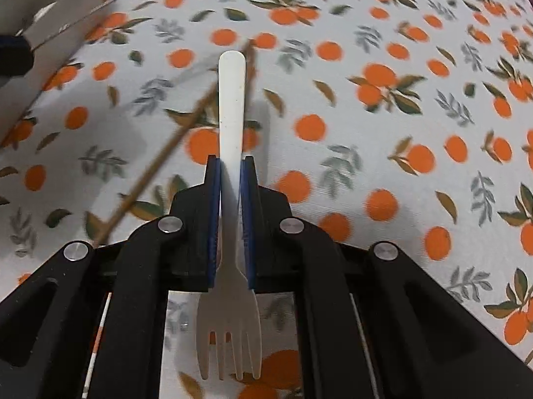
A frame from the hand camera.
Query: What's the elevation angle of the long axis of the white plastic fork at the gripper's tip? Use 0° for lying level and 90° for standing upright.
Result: 13 deg
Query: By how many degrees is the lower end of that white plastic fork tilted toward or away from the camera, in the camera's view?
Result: Toward by 3 deg
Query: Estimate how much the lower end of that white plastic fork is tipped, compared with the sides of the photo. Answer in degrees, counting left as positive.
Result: 0
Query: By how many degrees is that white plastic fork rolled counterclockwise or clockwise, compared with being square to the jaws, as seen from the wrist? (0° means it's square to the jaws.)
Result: Counterclockwise by 1 deg
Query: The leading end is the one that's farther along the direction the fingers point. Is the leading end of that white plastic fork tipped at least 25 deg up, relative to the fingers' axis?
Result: Yes
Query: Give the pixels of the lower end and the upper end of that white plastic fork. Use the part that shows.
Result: (232, 379) and (230, 50)
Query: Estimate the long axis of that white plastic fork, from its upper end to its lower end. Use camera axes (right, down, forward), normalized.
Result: x=0.04, y=0.99, z=-0.10
